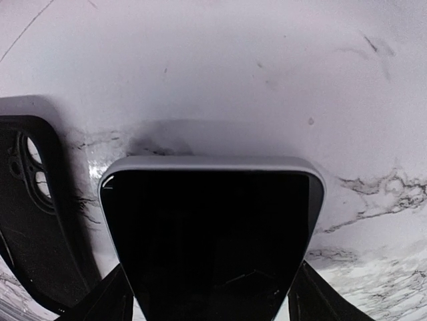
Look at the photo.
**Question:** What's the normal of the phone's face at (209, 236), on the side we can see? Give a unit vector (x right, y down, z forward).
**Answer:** [0.01, 0.41, -0.91]

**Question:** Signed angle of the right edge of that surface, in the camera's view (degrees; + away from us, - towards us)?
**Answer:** 0

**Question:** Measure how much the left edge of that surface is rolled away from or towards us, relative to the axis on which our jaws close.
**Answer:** 1 degree away from us

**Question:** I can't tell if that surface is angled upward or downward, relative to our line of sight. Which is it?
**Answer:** downward

